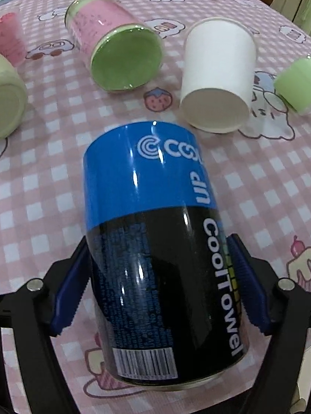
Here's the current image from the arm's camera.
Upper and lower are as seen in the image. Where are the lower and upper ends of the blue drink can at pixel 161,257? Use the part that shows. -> 186,387 and 139,122
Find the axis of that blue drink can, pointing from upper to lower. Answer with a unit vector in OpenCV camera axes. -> x=0.16, y=0.95, z=-0.28
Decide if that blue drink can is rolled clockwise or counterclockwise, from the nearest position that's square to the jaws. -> Counterclockwise.
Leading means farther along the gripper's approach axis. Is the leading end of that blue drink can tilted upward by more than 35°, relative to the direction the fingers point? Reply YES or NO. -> YES
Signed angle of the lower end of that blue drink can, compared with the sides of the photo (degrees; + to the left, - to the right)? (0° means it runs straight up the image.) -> -10
